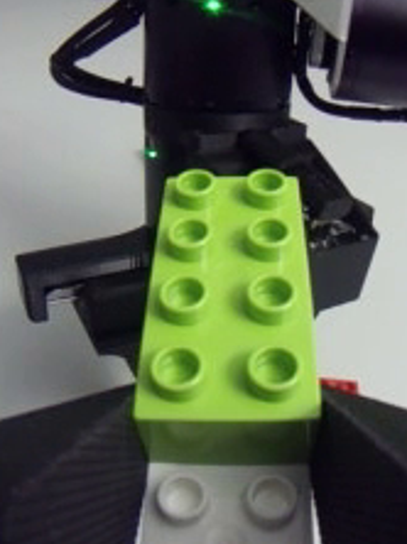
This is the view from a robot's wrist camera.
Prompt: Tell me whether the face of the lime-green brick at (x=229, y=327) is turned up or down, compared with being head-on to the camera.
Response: Up.

